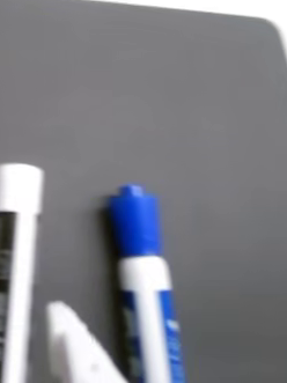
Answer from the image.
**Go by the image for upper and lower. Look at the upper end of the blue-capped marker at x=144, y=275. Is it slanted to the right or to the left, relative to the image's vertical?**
Left

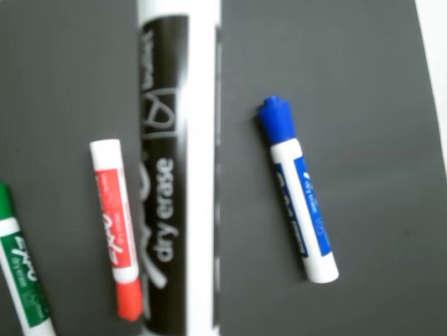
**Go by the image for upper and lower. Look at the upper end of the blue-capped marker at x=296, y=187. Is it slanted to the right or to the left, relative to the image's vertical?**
Left

